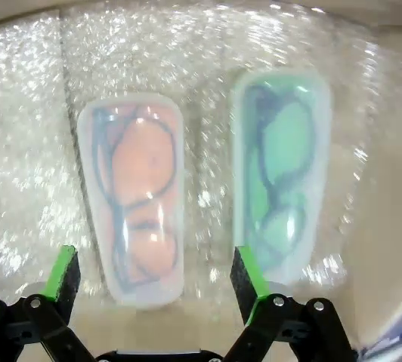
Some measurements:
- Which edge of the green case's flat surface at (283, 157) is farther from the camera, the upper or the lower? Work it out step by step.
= Normal (right, down, forward): x=0.16, y=0.36, z=-0.92
Result: The lower edge
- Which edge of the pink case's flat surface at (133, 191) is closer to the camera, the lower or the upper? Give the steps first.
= Normal (right, down, forward): x=0.13, y=0.38, z=-0.92
Result: The upper edge
